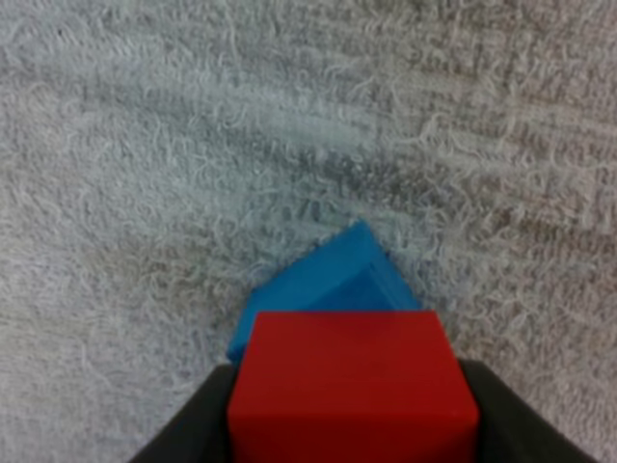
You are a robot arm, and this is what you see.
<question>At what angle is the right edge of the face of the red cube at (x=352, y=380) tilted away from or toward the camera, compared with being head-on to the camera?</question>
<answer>away by 2°</answer>
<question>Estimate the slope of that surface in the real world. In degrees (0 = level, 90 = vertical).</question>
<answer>89°</answer>
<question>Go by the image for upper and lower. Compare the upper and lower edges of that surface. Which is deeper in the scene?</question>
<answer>upper</answer>
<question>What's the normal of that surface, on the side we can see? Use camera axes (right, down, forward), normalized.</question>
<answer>x=-0.01, y=-0.95, z=-0.30</answer>
